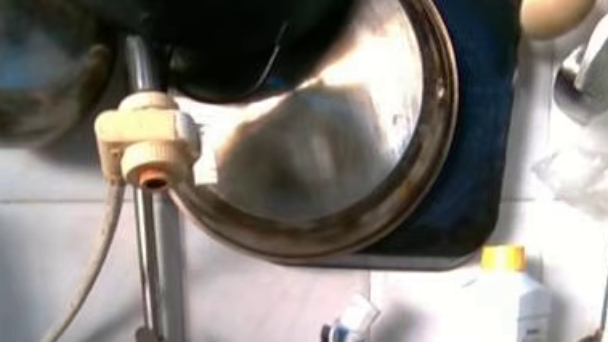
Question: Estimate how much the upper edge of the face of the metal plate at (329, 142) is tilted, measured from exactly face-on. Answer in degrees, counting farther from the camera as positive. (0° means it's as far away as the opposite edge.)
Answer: 7

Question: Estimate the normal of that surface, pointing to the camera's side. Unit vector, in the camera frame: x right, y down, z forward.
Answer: x=-0.02, y=-0.08, z=-1.00

